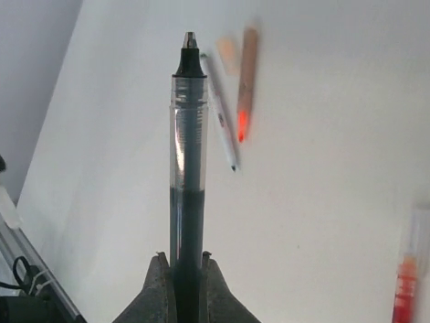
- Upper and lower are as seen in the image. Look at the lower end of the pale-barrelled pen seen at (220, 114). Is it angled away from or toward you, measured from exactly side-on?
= Toward me
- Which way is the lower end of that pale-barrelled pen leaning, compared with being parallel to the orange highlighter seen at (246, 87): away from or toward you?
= Toward me
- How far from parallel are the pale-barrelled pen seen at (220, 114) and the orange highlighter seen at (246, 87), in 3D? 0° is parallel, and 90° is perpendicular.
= 23°
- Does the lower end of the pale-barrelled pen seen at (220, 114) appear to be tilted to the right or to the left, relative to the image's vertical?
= To the right
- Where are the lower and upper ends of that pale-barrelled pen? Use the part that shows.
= (234, 171) and (206, 53)
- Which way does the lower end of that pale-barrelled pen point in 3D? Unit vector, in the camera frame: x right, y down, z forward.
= [0.18, 0.83, -0.53]
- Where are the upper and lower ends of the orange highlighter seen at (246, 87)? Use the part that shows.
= (251, 26) and (241, 142)
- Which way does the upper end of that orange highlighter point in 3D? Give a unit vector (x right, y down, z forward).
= [0.09, -0.96, 0.28]
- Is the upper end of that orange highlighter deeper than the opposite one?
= Yep
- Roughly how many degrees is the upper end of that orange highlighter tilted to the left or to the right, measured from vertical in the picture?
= 5° to the right
